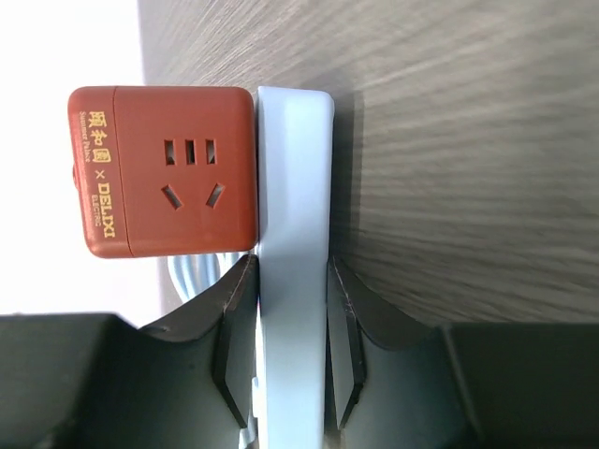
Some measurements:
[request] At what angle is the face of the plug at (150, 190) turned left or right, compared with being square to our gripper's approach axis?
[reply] 14° right
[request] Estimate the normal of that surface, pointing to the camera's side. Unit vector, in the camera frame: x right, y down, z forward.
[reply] (0.19, 0.17, -0.97)
